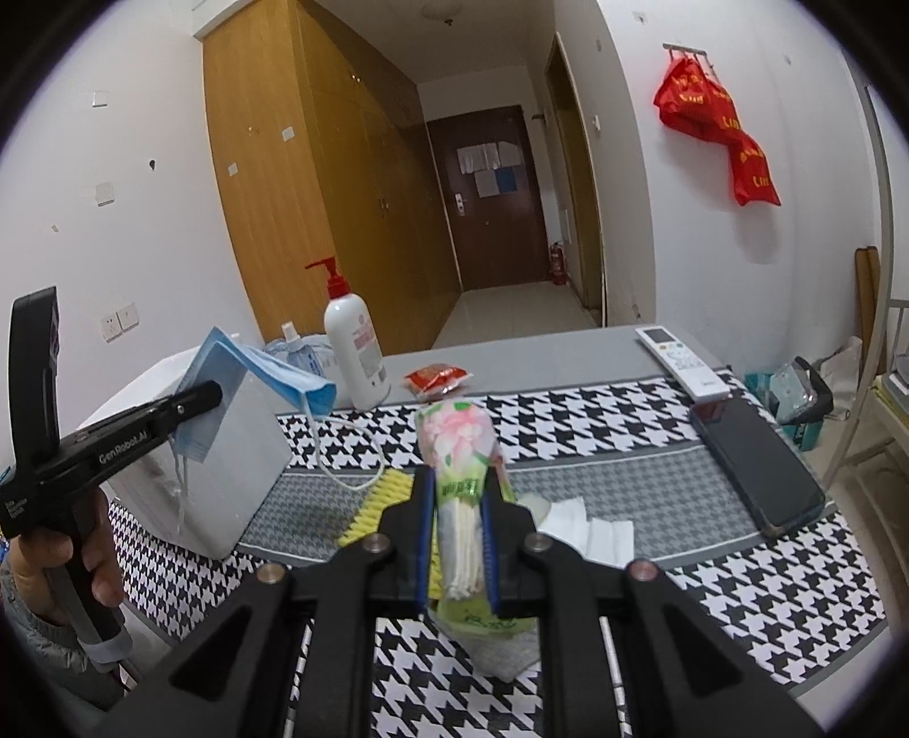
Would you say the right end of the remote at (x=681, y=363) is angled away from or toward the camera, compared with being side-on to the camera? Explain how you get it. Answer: Ends: right (x=721, y=404); left (x=639, y=324)
Axis, left to right (right, down, forward): x=-0.06, y=0.45, z=-0.89
Result: Toward the camera.
